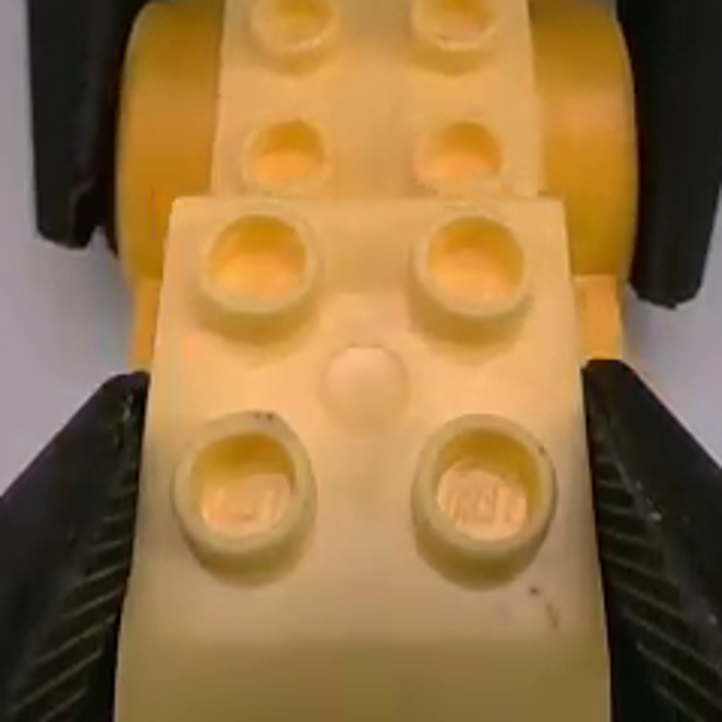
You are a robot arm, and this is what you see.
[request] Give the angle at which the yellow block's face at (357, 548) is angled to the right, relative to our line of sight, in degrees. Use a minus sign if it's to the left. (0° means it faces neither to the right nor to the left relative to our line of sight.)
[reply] -2
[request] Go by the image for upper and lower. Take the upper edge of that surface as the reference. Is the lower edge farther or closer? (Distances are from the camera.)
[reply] closer
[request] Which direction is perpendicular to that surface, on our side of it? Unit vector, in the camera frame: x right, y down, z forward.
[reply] (-0.04, -0.33, -0.94)
